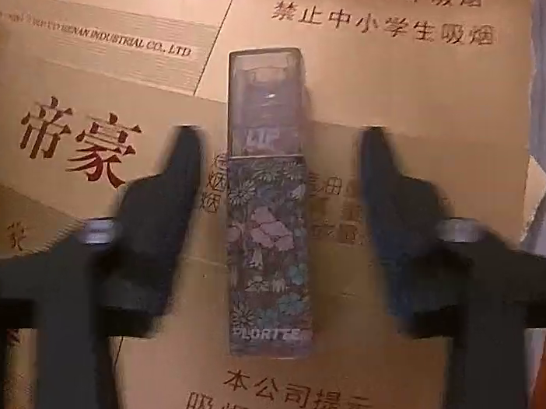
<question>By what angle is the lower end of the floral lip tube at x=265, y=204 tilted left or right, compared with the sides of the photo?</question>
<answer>2 deg right</answer>
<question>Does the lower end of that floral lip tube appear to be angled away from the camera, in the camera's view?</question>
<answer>no</answer>
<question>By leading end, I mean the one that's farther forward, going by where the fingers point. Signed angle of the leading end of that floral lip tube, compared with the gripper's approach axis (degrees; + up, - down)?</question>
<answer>44</answer>
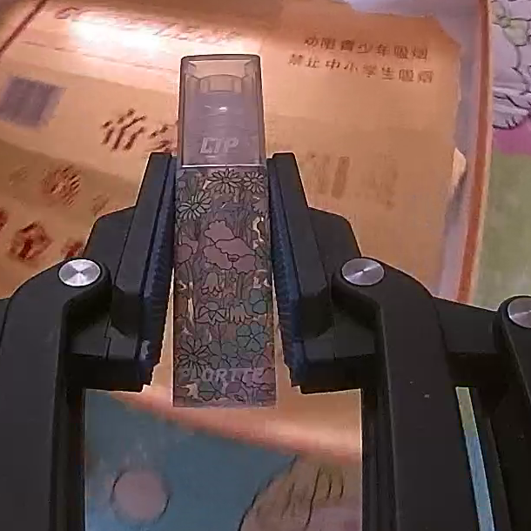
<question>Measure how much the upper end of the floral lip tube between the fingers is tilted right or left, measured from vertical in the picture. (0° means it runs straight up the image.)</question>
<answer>2 deg left</answer>
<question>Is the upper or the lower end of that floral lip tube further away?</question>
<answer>the upper end</answer>
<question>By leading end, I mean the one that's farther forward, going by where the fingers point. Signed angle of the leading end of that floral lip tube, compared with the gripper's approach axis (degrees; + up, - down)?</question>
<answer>35</answer>
